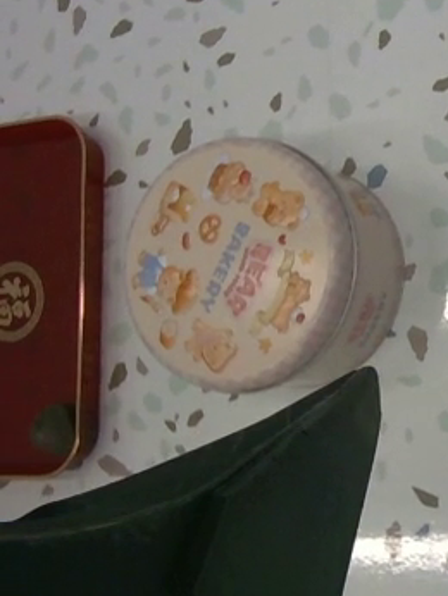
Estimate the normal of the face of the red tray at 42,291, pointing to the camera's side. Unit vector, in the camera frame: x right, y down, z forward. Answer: x=-0.66, y=-0.09, z=-0.75
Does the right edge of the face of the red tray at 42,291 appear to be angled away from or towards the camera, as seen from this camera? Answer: towards
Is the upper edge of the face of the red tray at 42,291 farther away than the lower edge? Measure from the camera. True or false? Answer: true
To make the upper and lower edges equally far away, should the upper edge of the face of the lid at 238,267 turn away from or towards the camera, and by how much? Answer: turn it towards the camera by 8°
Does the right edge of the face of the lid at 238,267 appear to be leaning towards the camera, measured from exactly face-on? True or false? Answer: true
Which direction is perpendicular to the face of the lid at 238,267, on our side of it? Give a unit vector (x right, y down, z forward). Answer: x=-0.63, y=-0.07, z=-0.77
